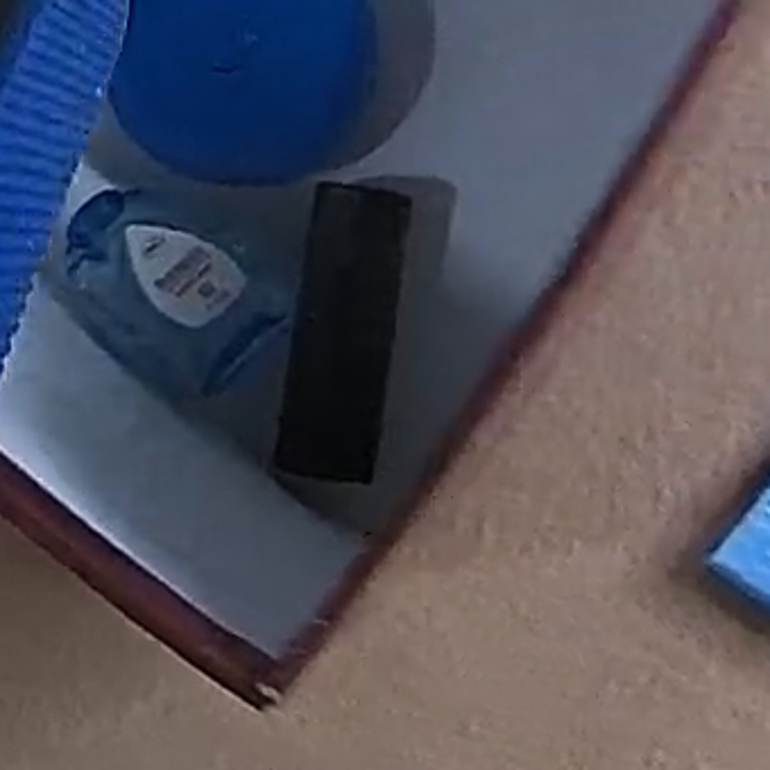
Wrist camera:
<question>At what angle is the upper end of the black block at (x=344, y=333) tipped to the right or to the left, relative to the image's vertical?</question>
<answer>right by 8°</answer>
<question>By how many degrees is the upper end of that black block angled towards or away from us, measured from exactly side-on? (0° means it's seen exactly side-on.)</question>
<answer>towards by 4°</answer>
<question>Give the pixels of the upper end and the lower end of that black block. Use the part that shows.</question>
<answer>(x=365, y=178) and (x=324, y=487)</answer>
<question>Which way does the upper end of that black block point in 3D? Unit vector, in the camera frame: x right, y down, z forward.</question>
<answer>x=0.13, y=-0.99, z=-0.10</answer>
